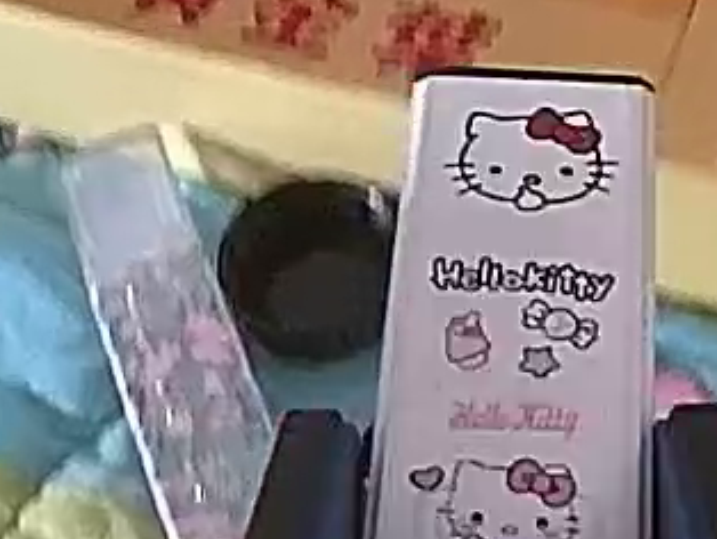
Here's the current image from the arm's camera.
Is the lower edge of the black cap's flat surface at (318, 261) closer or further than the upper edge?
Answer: closer
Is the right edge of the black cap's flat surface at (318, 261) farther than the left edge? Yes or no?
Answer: no
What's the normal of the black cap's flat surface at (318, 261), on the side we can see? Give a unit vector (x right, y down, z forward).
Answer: (-0.15, -0.31, -0.94)
